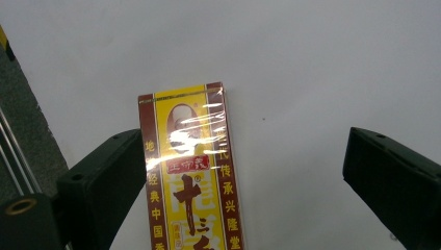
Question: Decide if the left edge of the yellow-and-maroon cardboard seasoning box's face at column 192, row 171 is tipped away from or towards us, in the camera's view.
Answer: away from us

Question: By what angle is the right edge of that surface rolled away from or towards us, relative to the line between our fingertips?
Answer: towards us by 7°

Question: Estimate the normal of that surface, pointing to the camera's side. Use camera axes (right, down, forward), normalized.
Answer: x=-0.11, y=-0.09, z=-0.99

